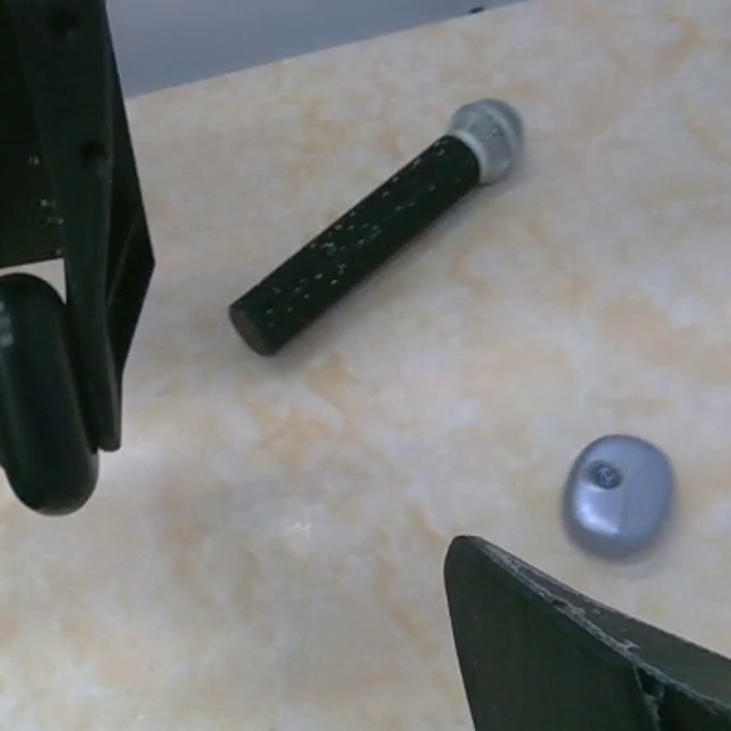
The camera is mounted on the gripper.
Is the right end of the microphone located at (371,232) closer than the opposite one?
No
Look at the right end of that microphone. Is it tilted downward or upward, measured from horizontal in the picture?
Up
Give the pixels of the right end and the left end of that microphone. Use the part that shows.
(517,114) and (241,337)
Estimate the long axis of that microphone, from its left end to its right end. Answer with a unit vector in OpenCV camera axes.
x=0.70, y=-0.60, z=0.38
